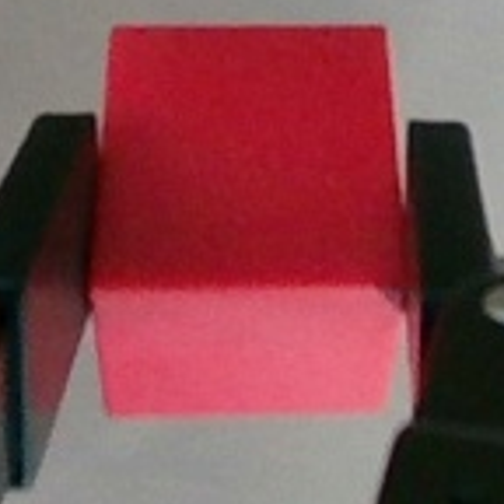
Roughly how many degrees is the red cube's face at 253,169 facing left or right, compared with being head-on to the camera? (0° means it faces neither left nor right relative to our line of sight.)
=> 0°.
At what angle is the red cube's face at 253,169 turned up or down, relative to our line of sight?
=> Up by 28°.
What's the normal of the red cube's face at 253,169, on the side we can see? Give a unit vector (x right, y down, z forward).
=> x=-0.01, y=-0.43, z=-0.90
